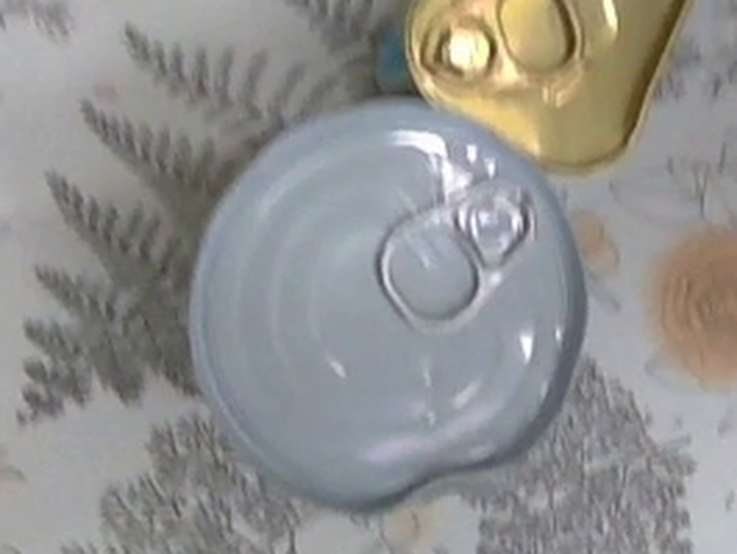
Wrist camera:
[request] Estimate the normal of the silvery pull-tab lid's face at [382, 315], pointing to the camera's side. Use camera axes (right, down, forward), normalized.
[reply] [0.23, 0.10, -0.97]
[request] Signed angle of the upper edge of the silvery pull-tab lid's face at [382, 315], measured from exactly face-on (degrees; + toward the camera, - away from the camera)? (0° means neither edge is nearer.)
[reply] 8
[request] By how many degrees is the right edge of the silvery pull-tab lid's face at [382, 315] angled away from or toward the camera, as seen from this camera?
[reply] 14 degrees away from the camera
